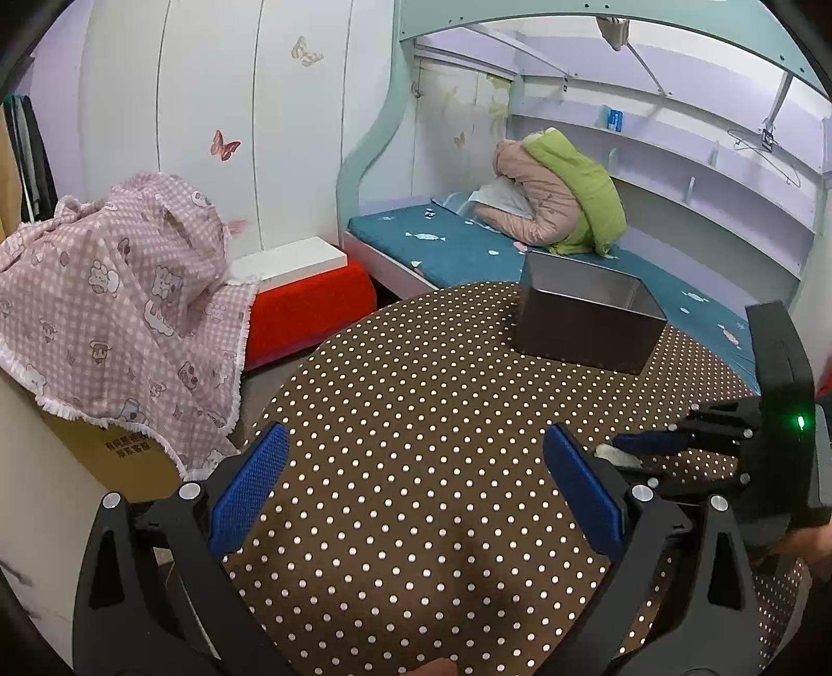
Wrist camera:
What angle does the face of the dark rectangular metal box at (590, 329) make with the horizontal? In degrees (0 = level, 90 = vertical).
89 degrees
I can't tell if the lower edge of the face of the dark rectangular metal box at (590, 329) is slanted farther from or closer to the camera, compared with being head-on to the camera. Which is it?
farther from the camera
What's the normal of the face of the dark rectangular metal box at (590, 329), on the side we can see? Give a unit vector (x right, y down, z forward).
(-0.25, 0.59, -0.77)
